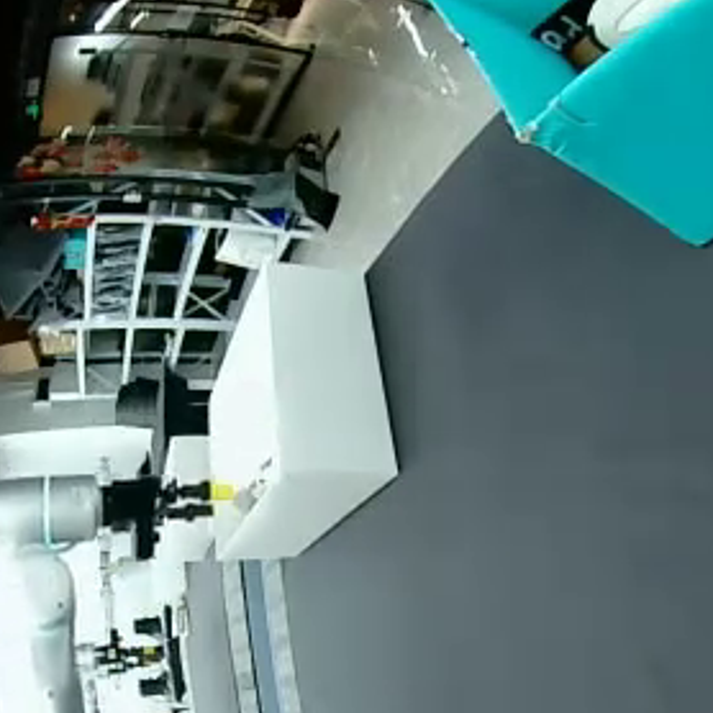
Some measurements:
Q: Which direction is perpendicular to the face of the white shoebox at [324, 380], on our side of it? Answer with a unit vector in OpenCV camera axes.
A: x=0.45, y=-0.53, z=-0.72
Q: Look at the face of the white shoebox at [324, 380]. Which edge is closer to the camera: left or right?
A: The left edge.
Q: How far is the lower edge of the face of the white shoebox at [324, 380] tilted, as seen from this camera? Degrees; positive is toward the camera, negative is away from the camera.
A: 34
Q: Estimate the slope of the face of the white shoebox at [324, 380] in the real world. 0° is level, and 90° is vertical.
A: 87 degrees.
